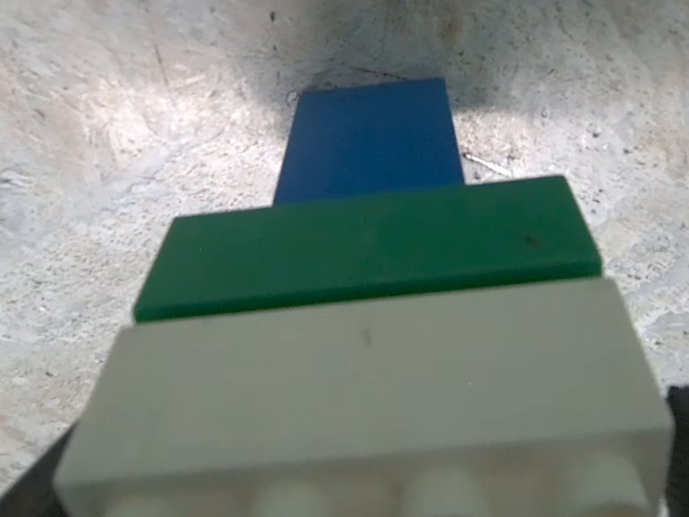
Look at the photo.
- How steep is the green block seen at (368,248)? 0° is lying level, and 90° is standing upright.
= 0°
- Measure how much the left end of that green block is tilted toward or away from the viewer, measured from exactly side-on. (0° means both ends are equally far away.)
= 5° away
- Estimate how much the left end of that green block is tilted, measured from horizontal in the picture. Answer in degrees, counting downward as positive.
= 7
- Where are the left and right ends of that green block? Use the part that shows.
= (133,277) and (592,220)
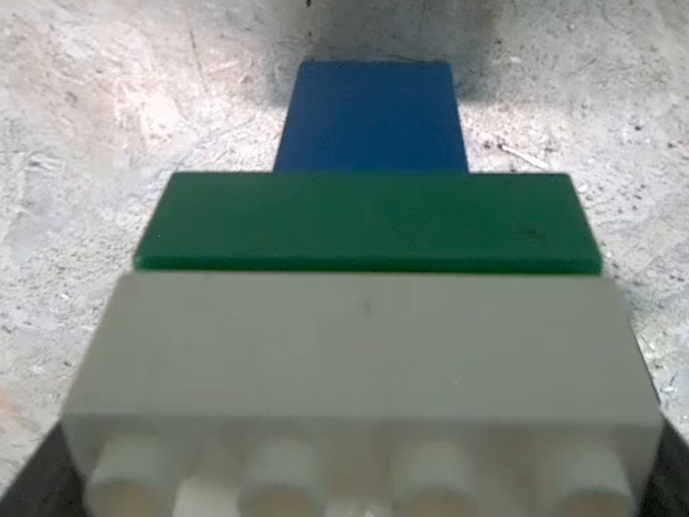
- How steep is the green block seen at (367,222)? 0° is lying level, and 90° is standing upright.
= 0°
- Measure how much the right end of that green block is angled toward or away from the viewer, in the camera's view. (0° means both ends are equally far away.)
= 0°
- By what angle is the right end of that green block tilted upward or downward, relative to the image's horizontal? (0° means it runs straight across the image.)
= 1° down
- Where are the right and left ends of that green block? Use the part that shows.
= (598,226) and (137,218)
